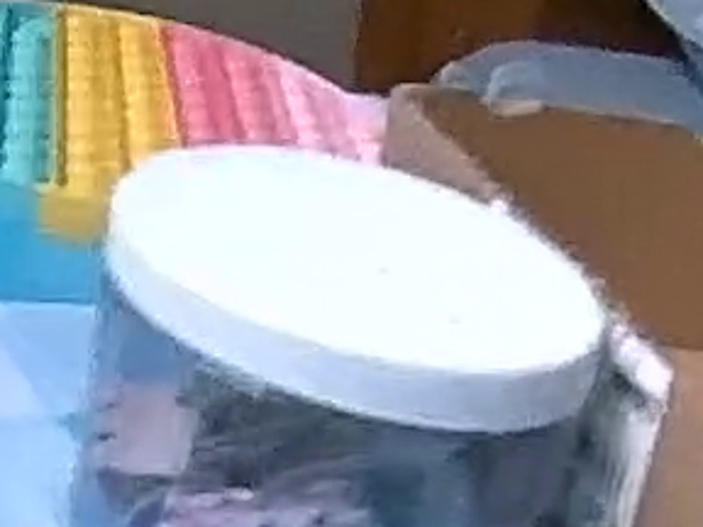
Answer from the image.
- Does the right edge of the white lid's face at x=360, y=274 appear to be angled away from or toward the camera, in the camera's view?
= Away
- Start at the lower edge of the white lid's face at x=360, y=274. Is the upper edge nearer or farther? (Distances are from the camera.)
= Farther
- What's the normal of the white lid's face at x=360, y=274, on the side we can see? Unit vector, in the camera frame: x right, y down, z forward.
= (0.22, -0.89, -0.40)
